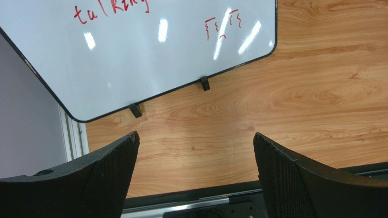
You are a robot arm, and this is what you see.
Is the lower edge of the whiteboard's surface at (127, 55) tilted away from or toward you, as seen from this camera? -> away
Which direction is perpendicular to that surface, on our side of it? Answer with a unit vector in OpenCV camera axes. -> [0.29, 0.51, -0.81]
